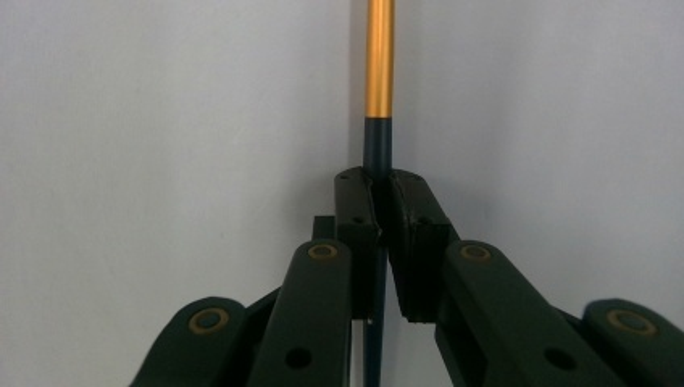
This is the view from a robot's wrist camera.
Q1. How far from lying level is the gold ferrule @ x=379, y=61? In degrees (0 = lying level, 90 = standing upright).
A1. 0°.

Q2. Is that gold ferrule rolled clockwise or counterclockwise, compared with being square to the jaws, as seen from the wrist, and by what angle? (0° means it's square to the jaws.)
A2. 0°.

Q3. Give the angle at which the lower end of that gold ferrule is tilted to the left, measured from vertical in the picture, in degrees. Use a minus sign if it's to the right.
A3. 2

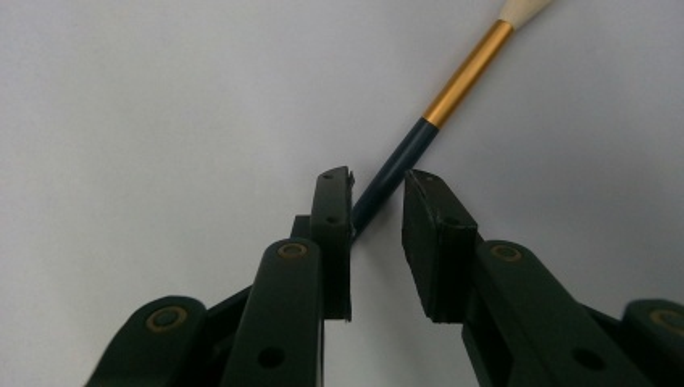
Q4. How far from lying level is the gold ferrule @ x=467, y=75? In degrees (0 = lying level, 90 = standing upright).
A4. 1°.

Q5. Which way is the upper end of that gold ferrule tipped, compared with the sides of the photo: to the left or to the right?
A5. Right.

